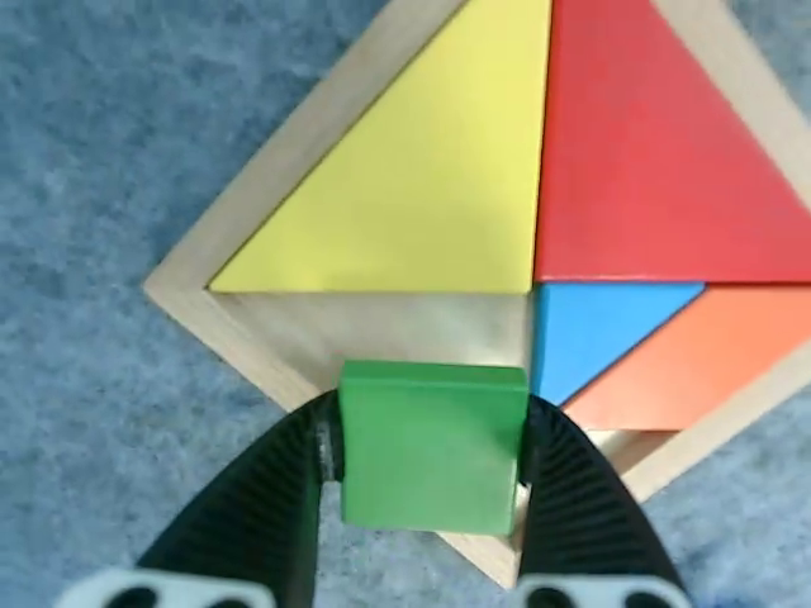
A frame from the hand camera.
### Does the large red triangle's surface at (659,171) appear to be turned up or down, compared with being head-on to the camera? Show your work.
Normal (right, down, forward): [-0.03, 0.34, -0.94]
Result: down

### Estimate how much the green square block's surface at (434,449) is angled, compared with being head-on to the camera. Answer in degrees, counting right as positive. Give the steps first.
Normal (right, down, forward): [-0.08, 0.34, -0.94]
Result: -2

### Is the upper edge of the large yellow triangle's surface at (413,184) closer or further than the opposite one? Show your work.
Normal (right, down, forward): [-0.06, 0.35, -0.93]
Result: closer

